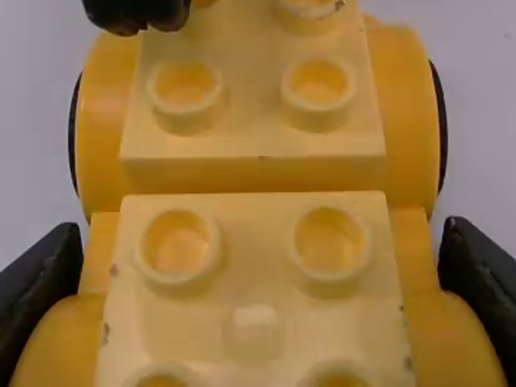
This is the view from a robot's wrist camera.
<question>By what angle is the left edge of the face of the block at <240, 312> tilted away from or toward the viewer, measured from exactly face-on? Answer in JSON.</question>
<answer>{"direction": "away", "degrees": 5}</answer>
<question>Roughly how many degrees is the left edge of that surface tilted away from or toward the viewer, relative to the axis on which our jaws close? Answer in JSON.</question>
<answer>{"direction": "away", "degrees": 2}</answer>
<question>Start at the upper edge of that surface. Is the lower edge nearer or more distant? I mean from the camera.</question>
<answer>nearer</answer>
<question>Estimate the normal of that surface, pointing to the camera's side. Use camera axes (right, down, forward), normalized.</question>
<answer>(-0.05, -0.41, -0.91)</answer>
